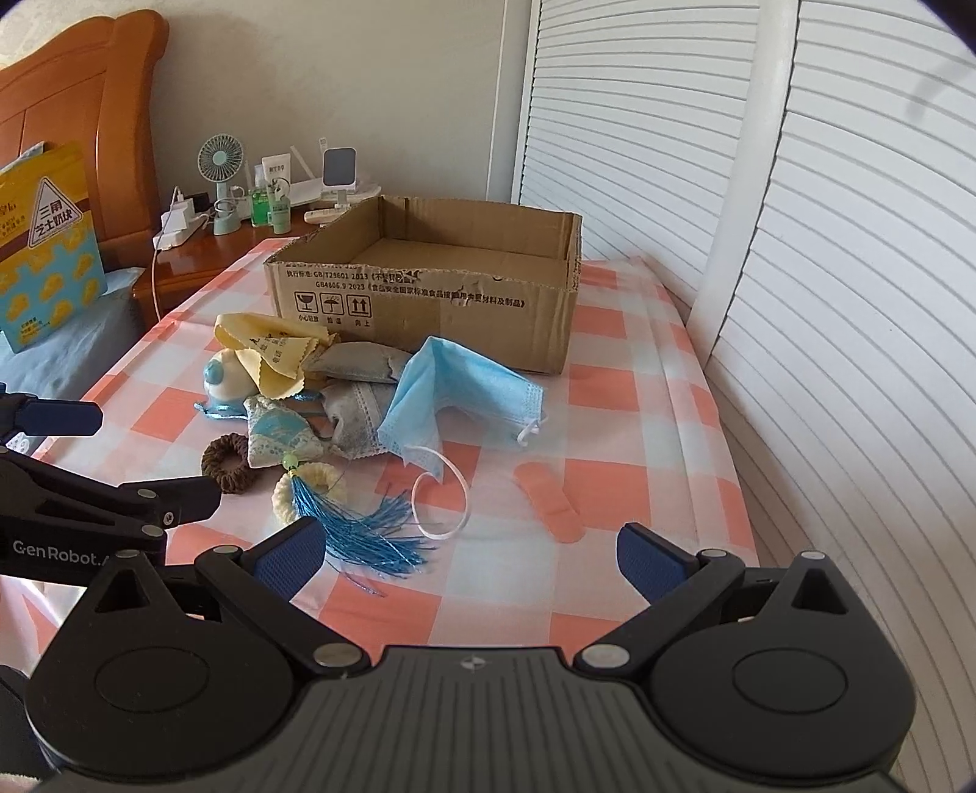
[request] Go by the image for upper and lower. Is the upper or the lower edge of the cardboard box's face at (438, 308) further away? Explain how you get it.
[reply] Normal (right, down, forward): [-0.16, 0.61, -0.78]
Result: The lower edge.
